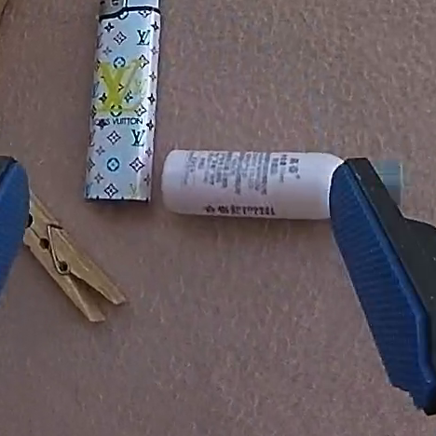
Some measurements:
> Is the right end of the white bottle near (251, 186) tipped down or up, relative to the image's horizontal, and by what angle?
3° down
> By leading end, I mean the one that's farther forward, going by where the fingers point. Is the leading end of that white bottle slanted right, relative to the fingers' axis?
no
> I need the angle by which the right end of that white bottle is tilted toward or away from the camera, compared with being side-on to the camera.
8° toward the camera
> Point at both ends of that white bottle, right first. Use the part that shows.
(341, 189) and (161, 179)
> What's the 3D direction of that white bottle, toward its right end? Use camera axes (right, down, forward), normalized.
(0.98, 0.09, -0.18)
